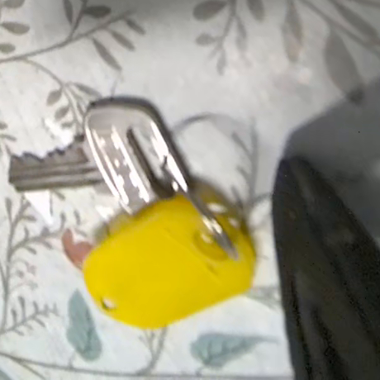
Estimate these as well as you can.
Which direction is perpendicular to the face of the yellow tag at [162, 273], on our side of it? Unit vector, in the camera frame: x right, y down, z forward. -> [-0.38, 0.68, -0.63]
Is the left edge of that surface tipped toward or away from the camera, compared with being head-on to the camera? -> Away from the camera
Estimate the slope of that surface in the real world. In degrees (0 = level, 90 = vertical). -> 2 deg
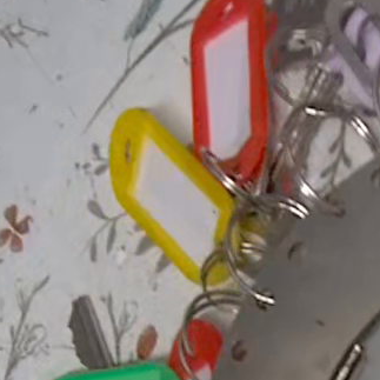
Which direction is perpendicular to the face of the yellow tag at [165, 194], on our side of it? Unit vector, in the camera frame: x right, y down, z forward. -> [-0.77, -0.13, -0.63]
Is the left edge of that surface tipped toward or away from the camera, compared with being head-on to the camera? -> Away from the camera
